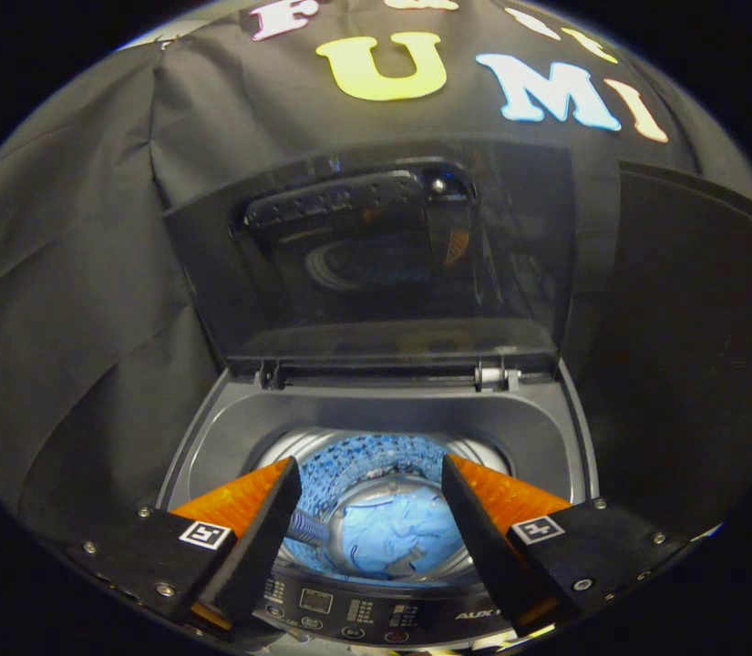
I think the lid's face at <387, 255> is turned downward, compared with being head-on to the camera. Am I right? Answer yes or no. Yes
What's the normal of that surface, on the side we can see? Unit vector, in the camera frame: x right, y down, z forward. [-0.16, 0.52, -0.84]
